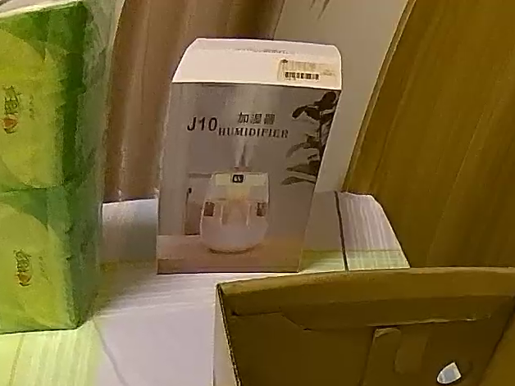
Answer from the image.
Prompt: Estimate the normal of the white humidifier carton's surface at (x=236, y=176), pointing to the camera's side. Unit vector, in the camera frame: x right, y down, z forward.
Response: [-0.01, 0.46, -0.89]

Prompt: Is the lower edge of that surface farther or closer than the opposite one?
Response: Farther.

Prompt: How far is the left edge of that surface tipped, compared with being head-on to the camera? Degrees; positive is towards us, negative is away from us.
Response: -2

